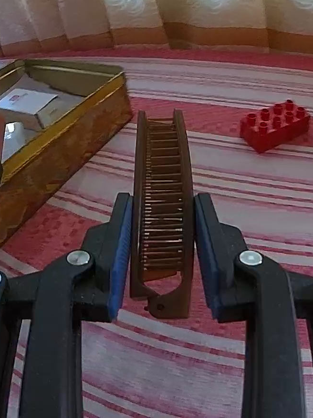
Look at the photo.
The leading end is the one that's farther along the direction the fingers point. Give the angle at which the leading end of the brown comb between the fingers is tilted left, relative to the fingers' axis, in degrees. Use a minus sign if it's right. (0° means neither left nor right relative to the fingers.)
0

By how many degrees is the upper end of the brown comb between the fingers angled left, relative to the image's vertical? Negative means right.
0

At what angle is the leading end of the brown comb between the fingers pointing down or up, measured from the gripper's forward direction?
36° up

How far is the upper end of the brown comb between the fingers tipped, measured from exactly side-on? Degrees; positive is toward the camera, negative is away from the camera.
-25

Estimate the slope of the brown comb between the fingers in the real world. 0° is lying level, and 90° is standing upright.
16°

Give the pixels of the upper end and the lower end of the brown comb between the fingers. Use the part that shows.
[162, 110] and [161, 318]

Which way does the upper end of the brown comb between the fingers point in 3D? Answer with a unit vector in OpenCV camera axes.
x=0.01, y=-0.92, z=0.39

